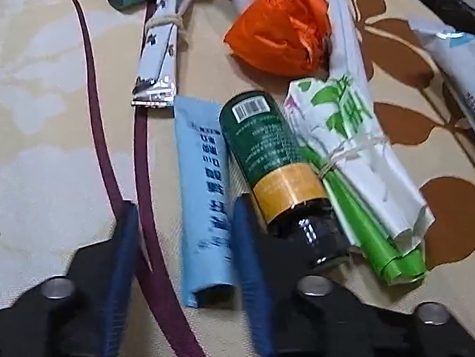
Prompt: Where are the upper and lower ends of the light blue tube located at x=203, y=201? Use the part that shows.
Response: x=198, y=95 and x=207, y=306

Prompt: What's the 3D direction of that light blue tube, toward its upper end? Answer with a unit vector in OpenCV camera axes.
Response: x=-0.09, y=-0.83, z=0.55

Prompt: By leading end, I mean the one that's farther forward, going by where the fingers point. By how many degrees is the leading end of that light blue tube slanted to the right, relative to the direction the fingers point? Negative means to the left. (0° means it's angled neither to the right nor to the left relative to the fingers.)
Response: 0

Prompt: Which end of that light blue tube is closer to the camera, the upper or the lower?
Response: lower

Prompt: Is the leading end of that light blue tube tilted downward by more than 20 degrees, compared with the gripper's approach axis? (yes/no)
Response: no

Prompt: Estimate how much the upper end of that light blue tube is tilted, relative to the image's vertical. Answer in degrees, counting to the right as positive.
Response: -2

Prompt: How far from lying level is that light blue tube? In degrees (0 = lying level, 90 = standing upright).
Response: 1 degree

